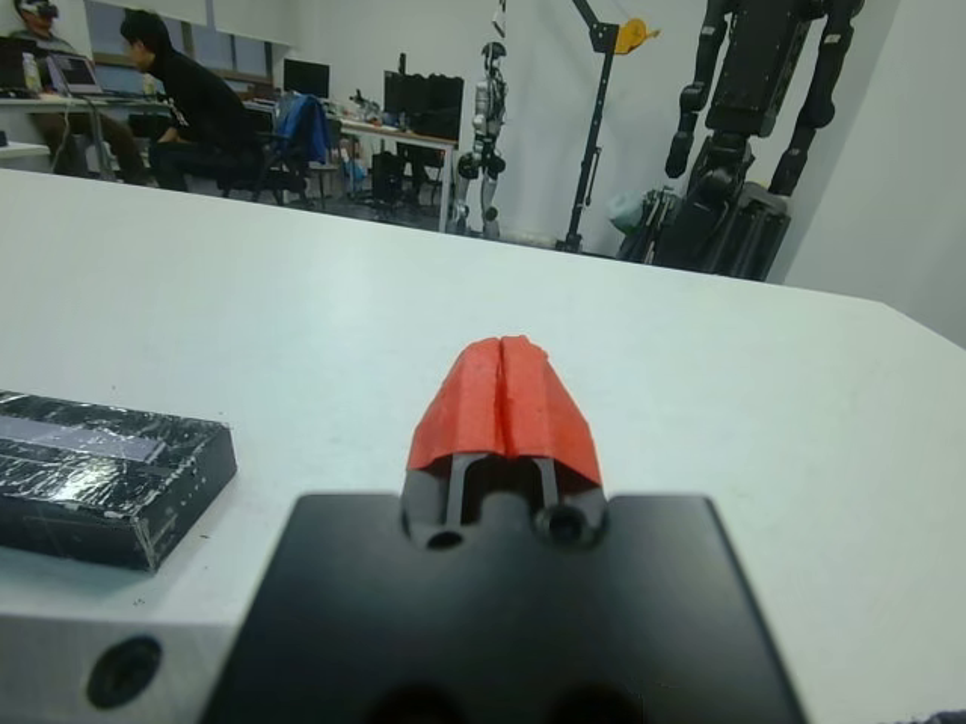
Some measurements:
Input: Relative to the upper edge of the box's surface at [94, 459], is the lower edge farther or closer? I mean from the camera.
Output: closer
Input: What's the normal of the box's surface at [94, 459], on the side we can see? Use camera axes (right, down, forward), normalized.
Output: [0.11, -0.88, -0.45]
